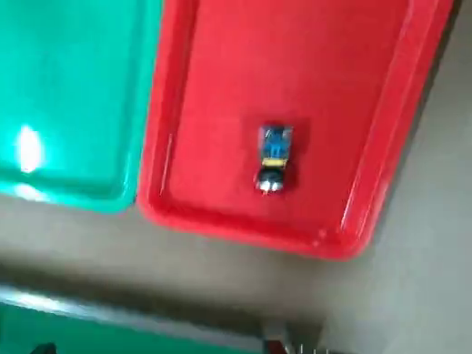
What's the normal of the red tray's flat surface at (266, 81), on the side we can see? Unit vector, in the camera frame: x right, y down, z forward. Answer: (0.04, 0.14, -0.99)
